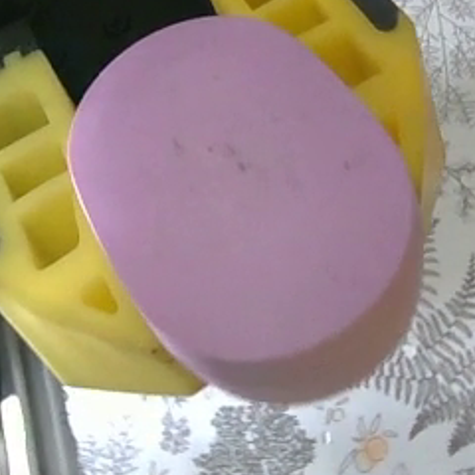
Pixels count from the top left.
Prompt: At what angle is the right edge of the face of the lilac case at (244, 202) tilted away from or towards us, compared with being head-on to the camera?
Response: towards us by 14 degrees

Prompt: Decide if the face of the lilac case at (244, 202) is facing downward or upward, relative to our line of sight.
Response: upward

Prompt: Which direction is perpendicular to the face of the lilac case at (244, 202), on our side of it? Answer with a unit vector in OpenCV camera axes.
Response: (-0.23, -0.37, -0.90)

